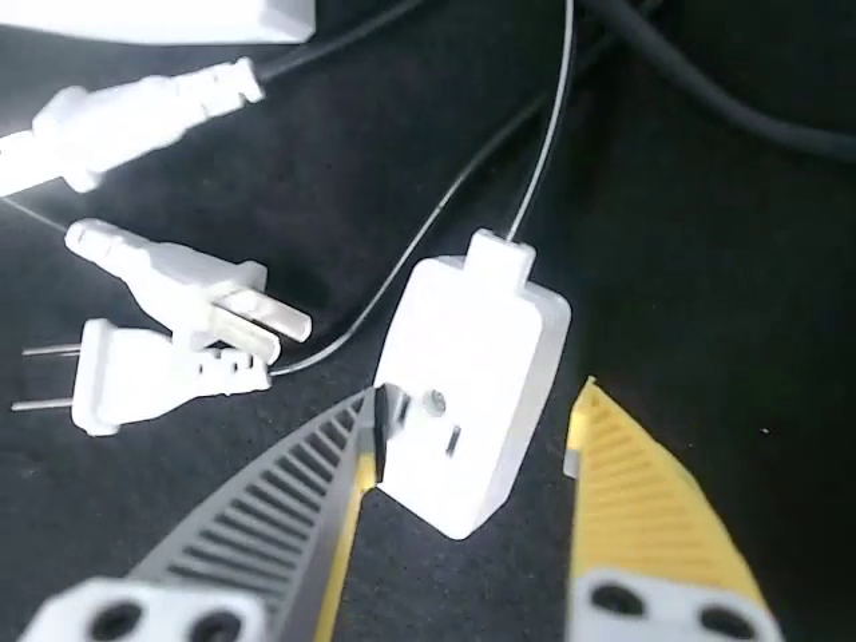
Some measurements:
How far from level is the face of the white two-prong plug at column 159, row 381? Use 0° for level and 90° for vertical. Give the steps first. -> Normal (right, down, forward): (-0.01, 0.33, -0.94)
Up: (-0.06, 0.32, -0.94)
Result: 3 degrees
